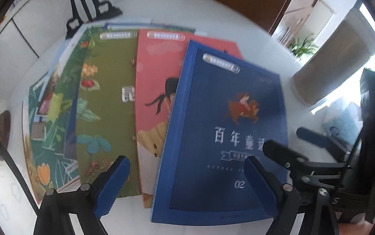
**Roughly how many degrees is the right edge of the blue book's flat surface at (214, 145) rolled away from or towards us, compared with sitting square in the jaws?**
10° away

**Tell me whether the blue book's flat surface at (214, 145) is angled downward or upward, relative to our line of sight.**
up

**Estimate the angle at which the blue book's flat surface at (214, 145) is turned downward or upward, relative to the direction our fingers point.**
37° up

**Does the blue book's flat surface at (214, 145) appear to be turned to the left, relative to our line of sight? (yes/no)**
no

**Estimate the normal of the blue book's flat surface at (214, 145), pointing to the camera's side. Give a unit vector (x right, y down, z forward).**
[0.20, -0.35, -0.91]

